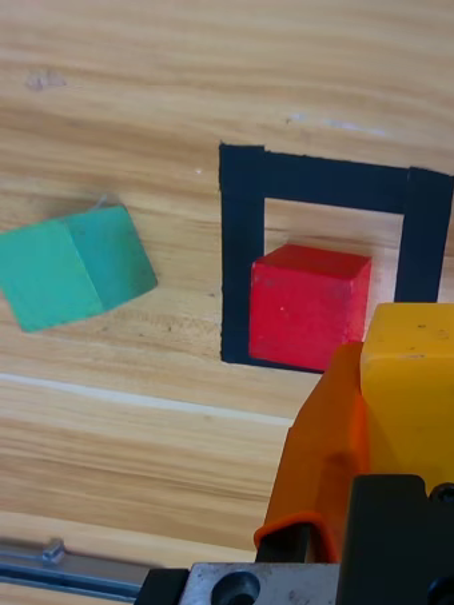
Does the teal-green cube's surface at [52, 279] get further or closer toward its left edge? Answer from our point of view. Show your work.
Normal (right, down, forward): [-0.40, 0.28, -0.87]
Result: further

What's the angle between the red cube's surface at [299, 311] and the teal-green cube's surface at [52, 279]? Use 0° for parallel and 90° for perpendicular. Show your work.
Normal (right, down, forward): [-0.43, 0.30, -0.85]
Other normal: [-0.40, 0.28, -0.87]
Result: 2°

